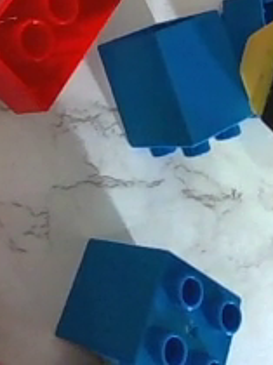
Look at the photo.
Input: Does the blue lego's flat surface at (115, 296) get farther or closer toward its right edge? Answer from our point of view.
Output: Closer.
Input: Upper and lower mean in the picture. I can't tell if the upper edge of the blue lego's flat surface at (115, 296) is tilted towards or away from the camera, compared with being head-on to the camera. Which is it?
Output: Away.
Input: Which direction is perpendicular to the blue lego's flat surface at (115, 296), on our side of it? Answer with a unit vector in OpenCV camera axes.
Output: x=-0.69, y=-0.42, z=-0.59
